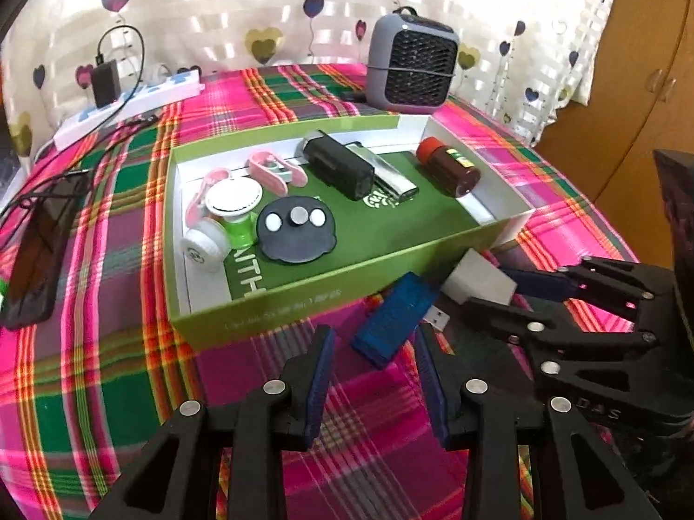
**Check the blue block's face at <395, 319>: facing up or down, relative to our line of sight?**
up

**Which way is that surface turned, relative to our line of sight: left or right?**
right

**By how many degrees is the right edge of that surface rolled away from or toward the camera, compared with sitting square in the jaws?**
away by 11 deg

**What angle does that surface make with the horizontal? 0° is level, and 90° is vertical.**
4 deg

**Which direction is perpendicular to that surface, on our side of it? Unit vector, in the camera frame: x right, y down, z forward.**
(0.13, -0.55, -0.82)

